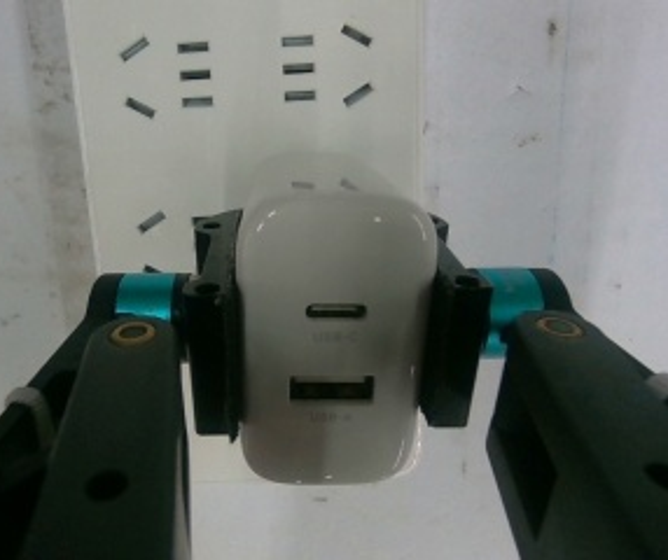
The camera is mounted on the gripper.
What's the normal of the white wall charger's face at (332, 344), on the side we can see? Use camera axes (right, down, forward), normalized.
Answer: x=0.11, y=0.29, z=-0.95
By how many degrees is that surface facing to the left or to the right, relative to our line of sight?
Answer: 6 degrees right
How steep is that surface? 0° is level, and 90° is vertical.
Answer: 5 degrees
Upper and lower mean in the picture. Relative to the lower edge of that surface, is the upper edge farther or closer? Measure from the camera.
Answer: Closer
